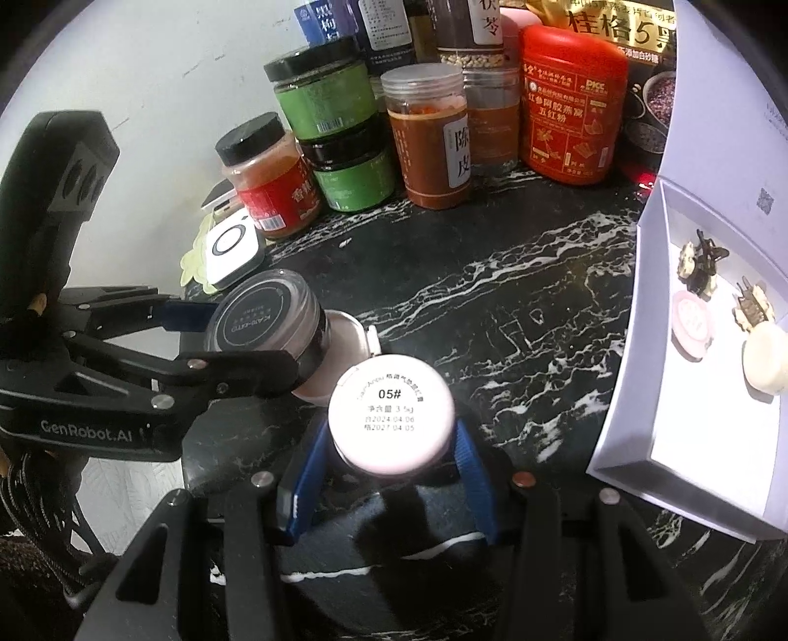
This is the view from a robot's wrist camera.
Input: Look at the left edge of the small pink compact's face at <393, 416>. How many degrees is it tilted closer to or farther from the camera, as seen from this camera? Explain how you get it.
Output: Normal (right, down, forward): (-0.08, -0.54, -0.84)
Result: 5° farther from the camera
